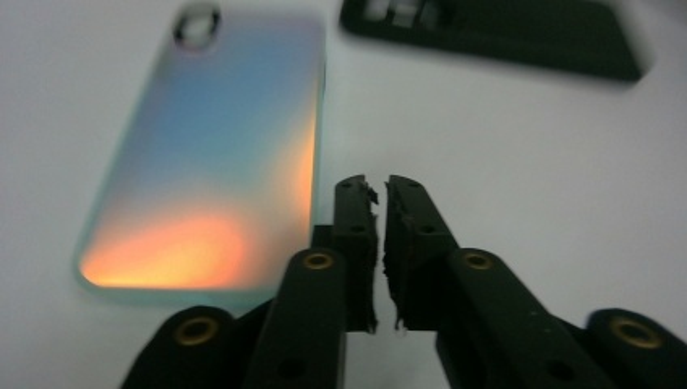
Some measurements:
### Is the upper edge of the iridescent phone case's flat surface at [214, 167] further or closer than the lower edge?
further

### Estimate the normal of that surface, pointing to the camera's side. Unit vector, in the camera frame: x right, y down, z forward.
[0.09, -0.48, -0.87]

